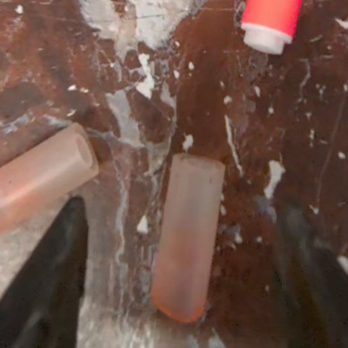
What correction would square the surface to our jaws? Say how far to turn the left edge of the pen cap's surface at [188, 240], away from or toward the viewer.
Turn it 3 degrees toward the viewer.

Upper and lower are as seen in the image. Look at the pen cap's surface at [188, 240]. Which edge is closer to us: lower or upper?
The upper edge.

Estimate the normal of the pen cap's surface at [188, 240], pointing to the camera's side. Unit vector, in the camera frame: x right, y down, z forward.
x=-0.05, y=0.22, z=-0.97

